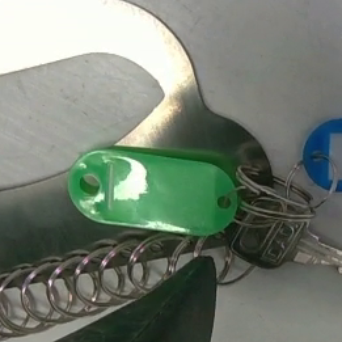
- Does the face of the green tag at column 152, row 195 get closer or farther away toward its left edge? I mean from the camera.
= Farther away
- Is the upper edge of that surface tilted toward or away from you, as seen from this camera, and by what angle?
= 20 deg toward me
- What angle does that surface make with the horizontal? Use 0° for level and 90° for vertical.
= 10 deg
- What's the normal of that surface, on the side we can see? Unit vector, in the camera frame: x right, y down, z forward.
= [-0.28, 0.28, -0.92]
